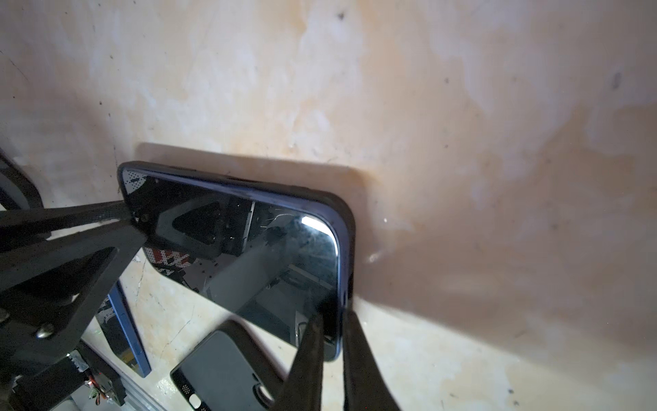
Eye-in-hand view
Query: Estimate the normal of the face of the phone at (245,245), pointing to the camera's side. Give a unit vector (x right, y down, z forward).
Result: (-0.43, 0.33, -0.84)
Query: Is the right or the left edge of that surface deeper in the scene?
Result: left
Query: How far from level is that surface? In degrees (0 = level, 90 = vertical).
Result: 1 deg
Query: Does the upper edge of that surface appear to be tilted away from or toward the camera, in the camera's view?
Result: toward
